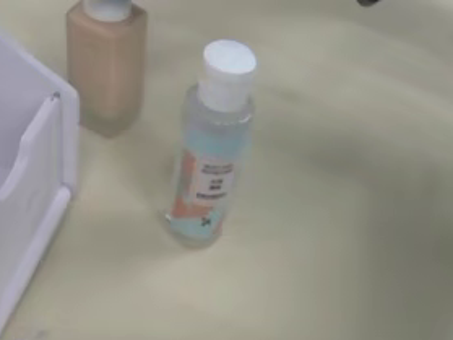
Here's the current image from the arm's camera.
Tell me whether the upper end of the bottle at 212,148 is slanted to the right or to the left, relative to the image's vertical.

Right.

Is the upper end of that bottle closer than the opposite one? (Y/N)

Y

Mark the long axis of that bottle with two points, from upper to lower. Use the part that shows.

237,42 and 189,245

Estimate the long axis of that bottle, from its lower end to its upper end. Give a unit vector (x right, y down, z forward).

(0.21, -0.80, -0.56)

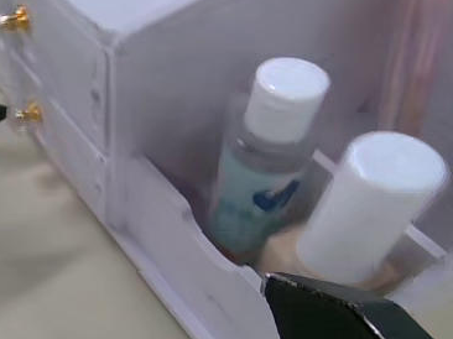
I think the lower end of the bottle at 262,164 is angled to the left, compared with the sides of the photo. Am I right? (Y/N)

Y

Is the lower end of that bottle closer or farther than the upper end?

Farther.

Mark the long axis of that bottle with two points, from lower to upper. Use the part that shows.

231,259 and 296,58

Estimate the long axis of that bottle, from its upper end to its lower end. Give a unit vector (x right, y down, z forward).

(-0.18, 0.78, 0.60)

